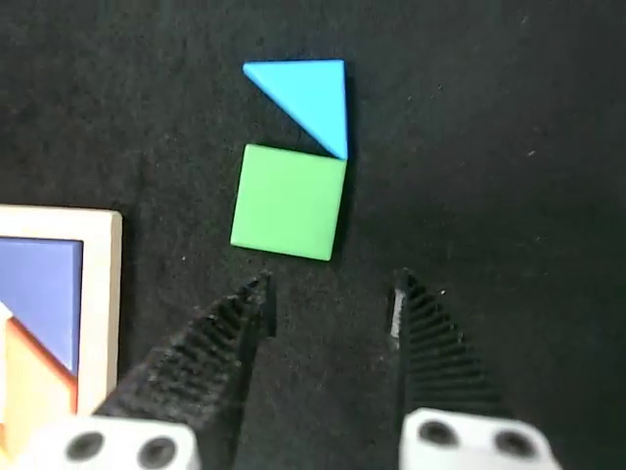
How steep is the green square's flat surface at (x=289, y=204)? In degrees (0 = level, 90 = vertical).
1°.

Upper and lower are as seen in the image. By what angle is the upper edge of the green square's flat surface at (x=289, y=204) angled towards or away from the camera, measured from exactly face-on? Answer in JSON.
{"direction": "none", "degrees": 0}

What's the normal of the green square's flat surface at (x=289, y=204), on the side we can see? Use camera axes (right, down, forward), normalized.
(0.02, 0.08, -1.00)

